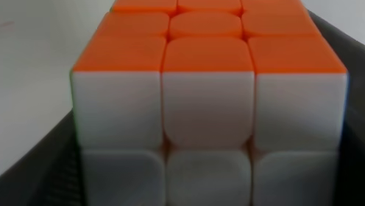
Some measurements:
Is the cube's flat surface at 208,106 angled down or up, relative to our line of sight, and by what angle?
down by 31 deg
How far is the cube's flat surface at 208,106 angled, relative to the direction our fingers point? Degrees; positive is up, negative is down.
2
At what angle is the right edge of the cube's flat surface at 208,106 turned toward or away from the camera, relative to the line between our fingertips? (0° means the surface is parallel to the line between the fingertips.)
0 deg
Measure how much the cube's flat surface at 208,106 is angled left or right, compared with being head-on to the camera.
right by 3 deg
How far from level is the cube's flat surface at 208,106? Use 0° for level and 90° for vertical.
19 deg
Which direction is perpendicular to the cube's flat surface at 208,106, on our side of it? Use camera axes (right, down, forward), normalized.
x=0.00, y=0.51, z=-0.86
